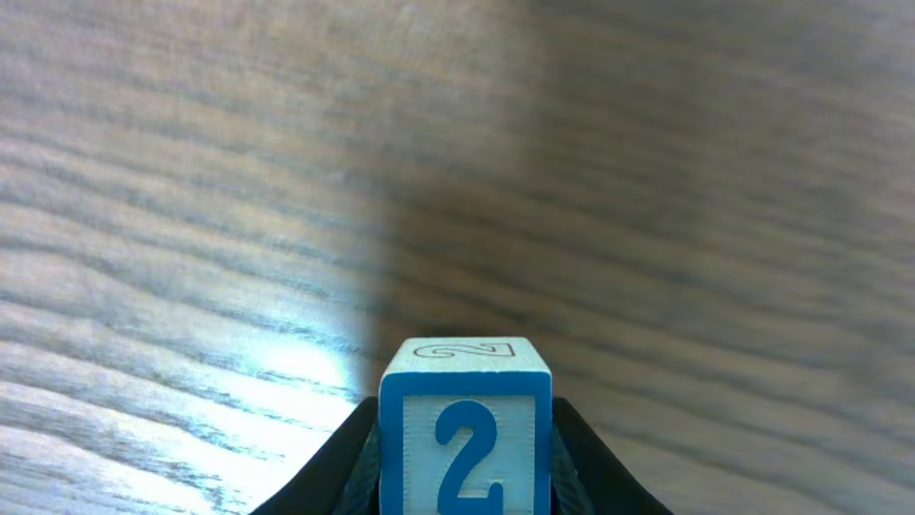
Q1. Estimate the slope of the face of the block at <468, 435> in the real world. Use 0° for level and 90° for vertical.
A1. 1 degree

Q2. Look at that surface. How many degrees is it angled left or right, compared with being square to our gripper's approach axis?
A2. 0 degrees

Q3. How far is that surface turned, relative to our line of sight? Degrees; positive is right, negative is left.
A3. 1

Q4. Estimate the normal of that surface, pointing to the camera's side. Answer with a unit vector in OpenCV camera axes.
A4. (0.00, 0.04, -1.00)

